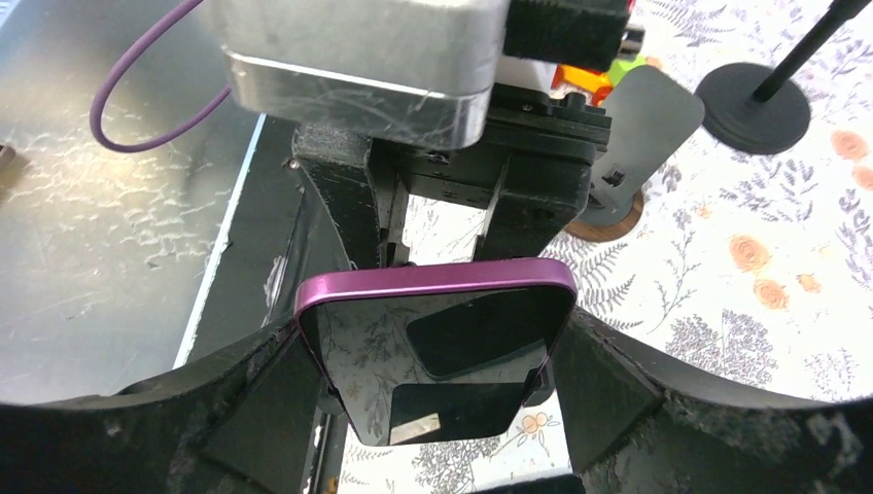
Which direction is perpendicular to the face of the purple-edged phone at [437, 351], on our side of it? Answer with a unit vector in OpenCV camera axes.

(0.08, 0.75, -0.66)

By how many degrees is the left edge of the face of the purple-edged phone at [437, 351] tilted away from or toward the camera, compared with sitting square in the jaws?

toward the camera by 5°

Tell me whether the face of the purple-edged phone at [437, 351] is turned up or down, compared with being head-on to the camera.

down

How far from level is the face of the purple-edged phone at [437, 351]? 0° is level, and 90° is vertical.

73°

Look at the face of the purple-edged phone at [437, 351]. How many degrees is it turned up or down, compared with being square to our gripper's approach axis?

up by 1°

